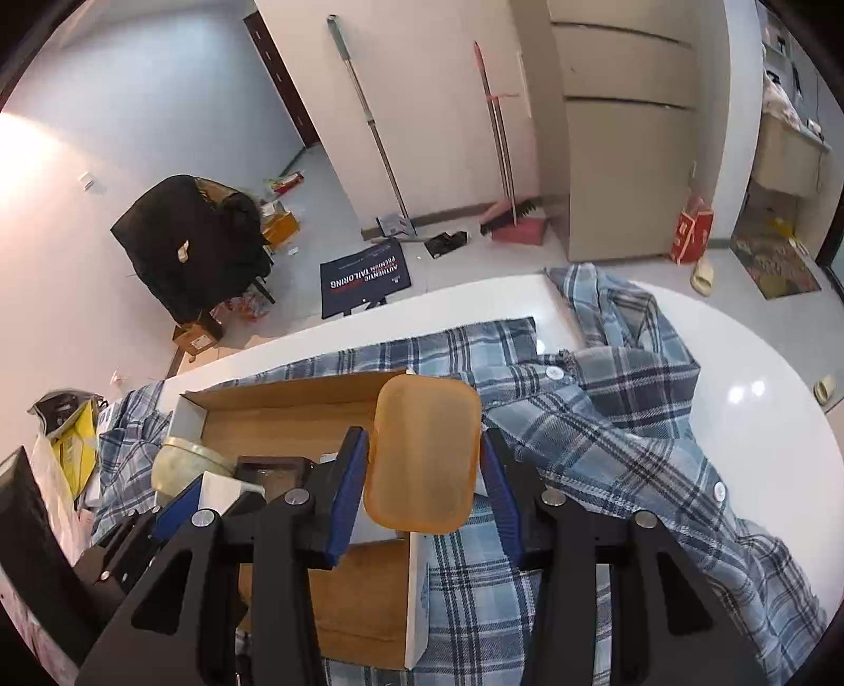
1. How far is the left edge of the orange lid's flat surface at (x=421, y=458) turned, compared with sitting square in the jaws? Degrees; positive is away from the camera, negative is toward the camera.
0
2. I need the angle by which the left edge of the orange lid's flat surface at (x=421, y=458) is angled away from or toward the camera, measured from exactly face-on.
0 degrees
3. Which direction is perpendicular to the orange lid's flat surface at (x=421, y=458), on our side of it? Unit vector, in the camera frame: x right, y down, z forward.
(0.01, -0.21, -0.98)
